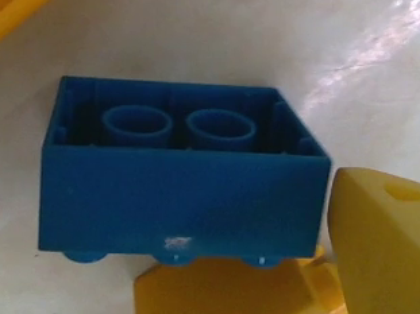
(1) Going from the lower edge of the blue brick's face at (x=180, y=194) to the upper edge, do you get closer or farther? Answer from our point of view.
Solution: closer
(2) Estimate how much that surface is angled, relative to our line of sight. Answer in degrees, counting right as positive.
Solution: 6
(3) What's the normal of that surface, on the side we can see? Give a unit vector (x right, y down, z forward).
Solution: x=0.15, y=0.37, z=-0.92
